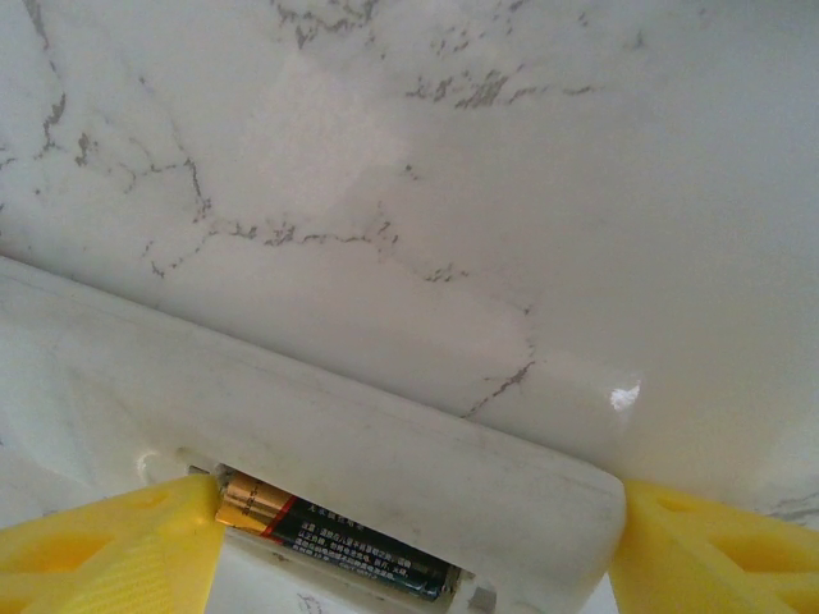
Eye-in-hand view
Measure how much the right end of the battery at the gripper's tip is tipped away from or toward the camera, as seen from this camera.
2° toward the camera
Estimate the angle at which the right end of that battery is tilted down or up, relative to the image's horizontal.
23° down
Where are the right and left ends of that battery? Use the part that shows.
(454, 588) and (212, 487)
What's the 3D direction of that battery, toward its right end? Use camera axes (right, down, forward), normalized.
[0.93, 0.36, -0.06]
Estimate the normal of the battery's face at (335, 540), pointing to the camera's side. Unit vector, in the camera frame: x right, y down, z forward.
[-0.04, -0.06, -1.00]
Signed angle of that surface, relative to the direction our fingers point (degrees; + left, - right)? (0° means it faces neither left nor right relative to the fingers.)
2
